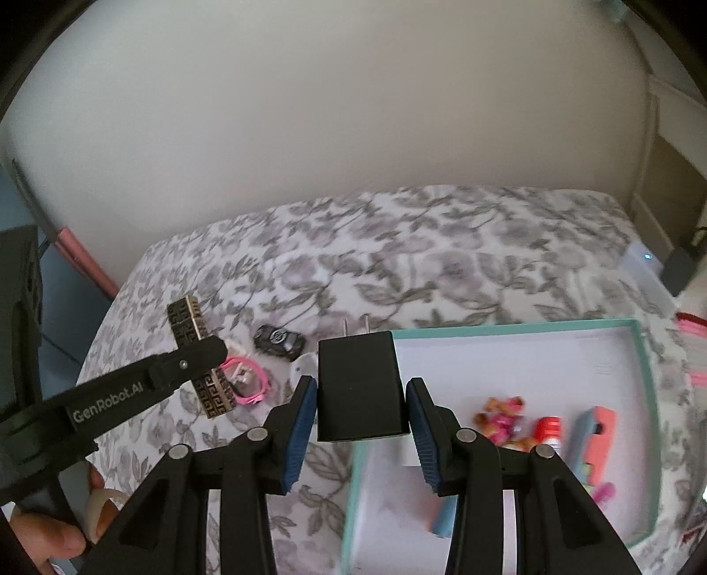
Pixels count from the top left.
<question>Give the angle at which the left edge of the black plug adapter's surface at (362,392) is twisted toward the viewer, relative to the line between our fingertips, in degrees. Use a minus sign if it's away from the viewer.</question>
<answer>-12</answer>
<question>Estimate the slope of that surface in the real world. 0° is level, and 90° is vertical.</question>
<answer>6 degrees</answer>
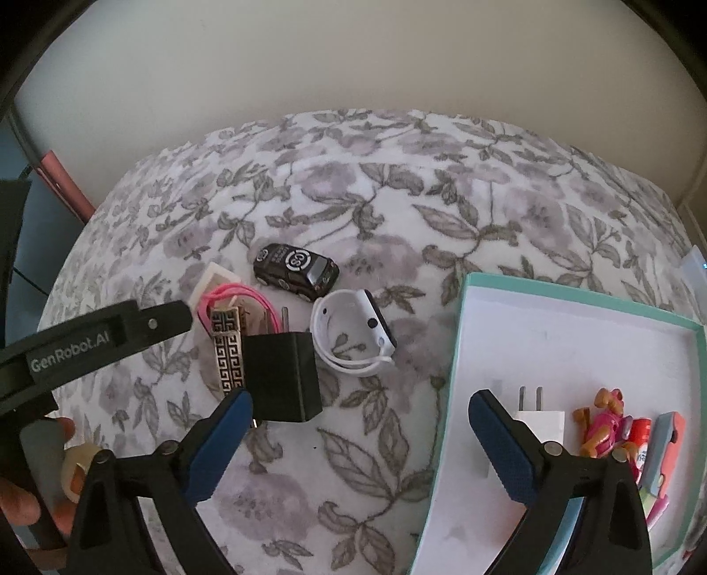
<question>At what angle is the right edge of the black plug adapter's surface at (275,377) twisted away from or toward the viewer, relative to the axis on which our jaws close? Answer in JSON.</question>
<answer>{"direction": "toward", "degrees": 11}</answer>
